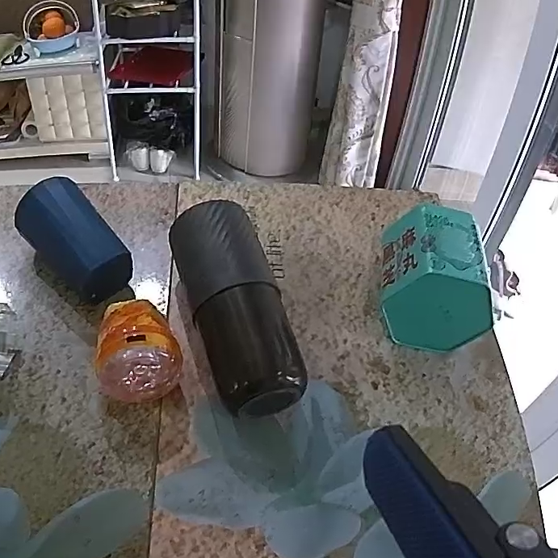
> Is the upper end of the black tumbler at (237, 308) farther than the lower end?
Yes
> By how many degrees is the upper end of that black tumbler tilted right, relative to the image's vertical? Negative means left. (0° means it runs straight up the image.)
-18
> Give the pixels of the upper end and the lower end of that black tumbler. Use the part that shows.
(201, 203) and (270, 414)
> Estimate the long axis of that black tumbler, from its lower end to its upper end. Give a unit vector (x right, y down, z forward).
x=-0.32, y=-0.81, z=0.48
